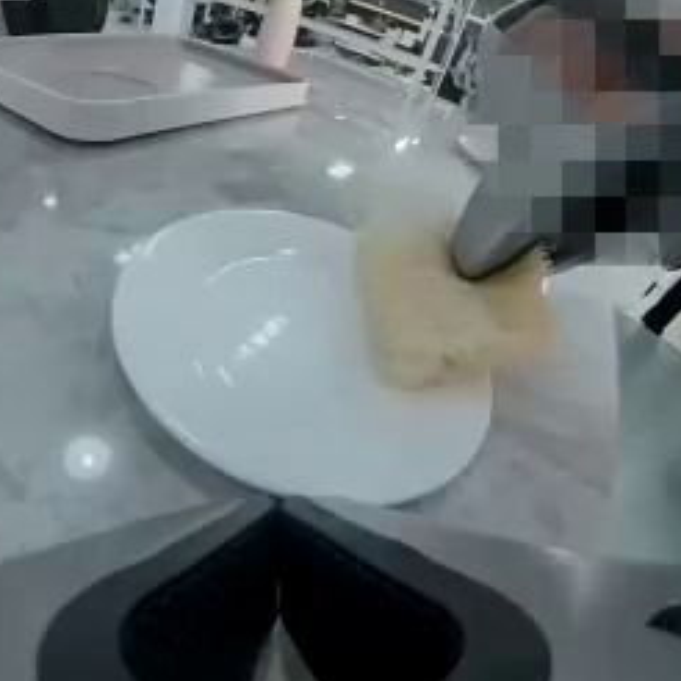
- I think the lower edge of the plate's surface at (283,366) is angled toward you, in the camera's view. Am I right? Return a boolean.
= True
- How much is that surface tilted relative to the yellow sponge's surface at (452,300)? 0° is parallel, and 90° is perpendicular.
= 36 deg.
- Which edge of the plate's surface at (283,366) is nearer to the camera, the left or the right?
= Left.
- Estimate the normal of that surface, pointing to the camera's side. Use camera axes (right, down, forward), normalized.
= (0.35, -0.67, -0.65)
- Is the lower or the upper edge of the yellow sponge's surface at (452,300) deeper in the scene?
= Upper.
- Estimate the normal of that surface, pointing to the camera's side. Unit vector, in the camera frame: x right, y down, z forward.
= (-0.07, -0.33, -0.94)
